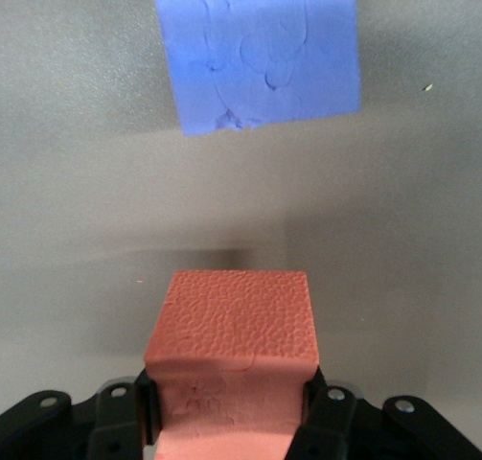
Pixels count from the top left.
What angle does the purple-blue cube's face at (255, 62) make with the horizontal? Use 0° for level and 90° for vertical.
2 degrees.
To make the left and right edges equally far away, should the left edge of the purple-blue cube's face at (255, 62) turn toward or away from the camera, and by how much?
Turn it 4 degrees away from the camera.
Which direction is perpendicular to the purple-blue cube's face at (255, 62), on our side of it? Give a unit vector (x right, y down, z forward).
[0.03, 0.38, -0.92]
